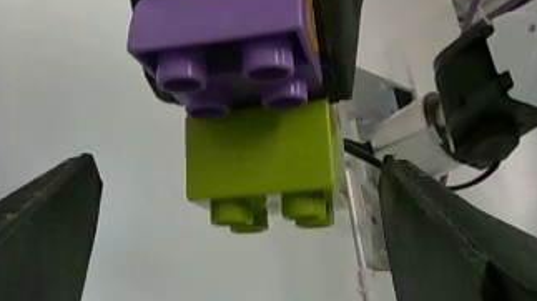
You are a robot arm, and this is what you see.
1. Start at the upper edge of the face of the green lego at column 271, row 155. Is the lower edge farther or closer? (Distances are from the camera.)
Closer
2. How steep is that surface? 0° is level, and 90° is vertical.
55 degrees
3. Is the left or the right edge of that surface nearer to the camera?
Right
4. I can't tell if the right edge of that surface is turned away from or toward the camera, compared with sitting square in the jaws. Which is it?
Toward
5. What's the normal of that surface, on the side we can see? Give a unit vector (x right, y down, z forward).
x=-0.25, y=-0.26, z=-0.93
